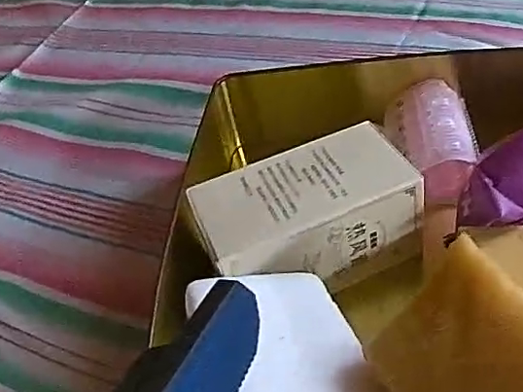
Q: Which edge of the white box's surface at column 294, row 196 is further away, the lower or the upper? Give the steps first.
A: Normal (right, down, forward): (-0.17, -0.72, -0.67)
Result: the upper edge
